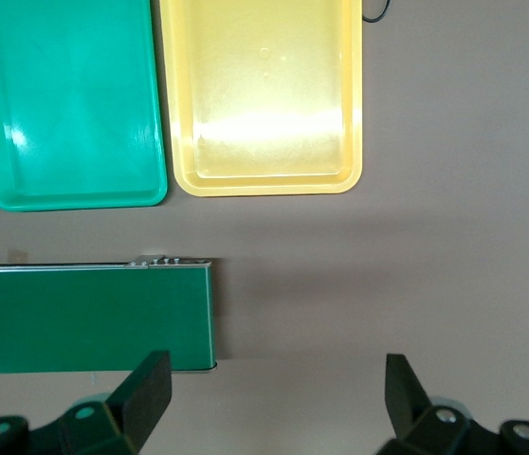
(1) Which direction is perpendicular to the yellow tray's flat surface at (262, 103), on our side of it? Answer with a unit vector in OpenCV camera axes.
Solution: x=-0.09, y=0.17, z=-0.98
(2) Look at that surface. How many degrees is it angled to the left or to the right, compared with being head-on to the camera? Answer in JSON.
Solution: {"direction": "left", "degrees": 6}
